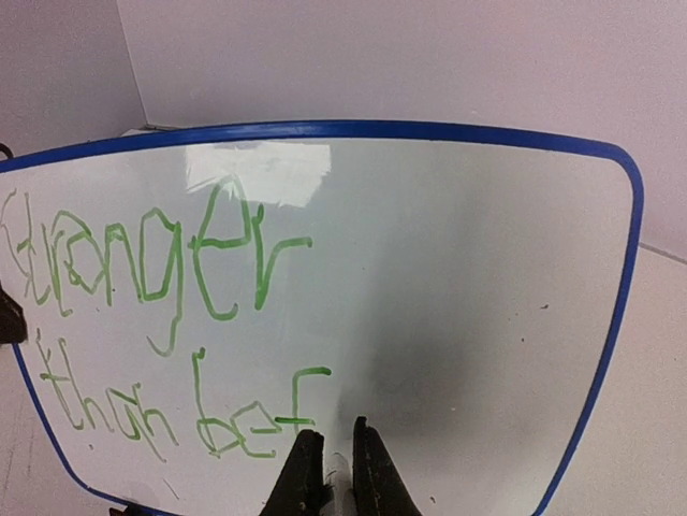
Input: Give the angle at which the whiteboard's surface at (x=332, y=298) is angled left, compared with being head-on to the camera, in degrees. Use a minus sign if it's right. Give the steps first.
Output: Normal (right, down, forward): (-0.04, 0.26, -0.96)
Result: 4
